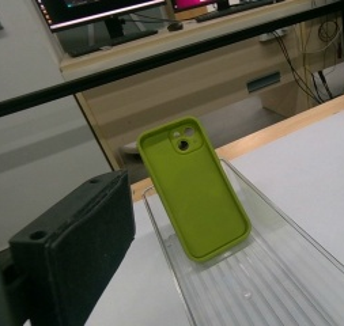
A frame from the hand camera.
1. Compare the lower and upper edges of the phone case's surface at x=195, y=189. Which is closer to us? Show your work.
Normal (right, down, forward): x=-0.02, y=-0.29, z=-0.96
Result: the lower edge
